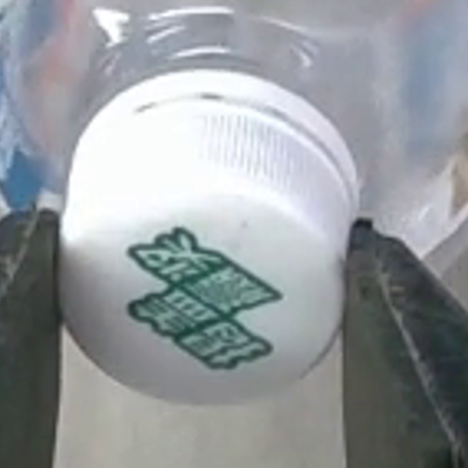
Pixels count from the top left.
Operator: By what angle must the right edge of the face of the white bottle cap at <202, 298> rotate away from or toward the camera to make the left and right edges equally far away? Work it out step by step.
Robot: Normal (right, down, forward): [-0.06, 0.60, -0.80]
Result: Turn it away from the camera by 6 degrees.
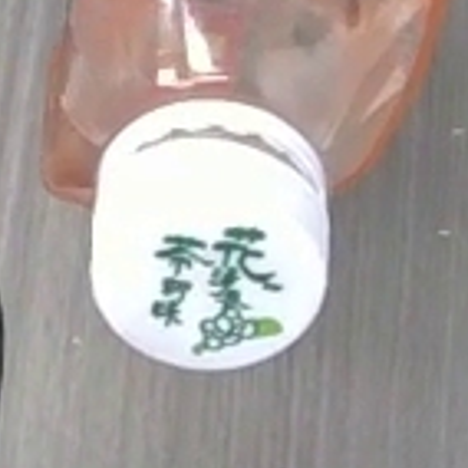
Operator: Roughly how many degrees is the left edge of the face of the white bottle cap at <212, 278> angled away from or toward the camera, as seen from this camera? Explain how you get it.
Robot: Normal (right, down, forward): [0.04, 0.62, -0.78]
Result: Toward the camera by 2 degrees.
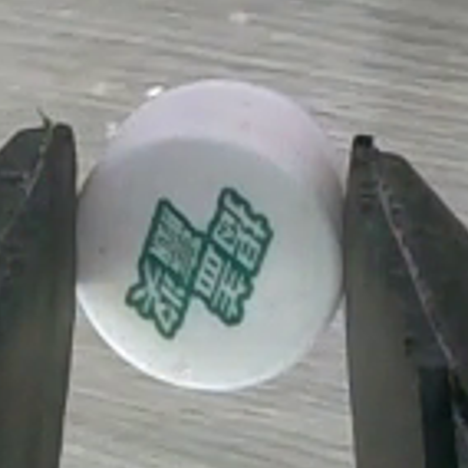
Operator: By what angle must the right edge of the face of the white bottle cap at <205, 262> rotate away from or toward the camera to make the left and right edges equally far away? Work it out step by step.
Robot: Normal (right, down, forward): [-0.06, 0.52, -0.85]
Result: Turn it away from the camera by 6 degrees.
